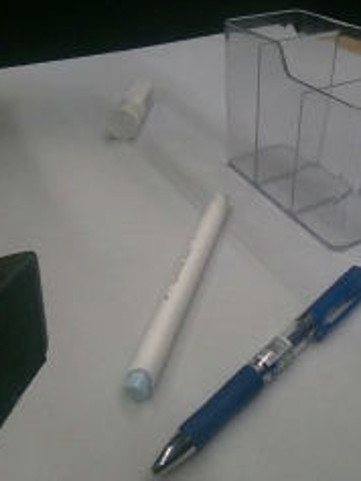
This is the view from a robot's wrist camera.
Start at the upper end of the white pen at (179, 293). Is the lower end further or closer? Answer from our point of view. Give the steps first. Ends: lower (132, 398); upper (223, 194)
Axis, upper to lower (right, down, forward): (-0.31, 0.61, -0.73)
Result: closer
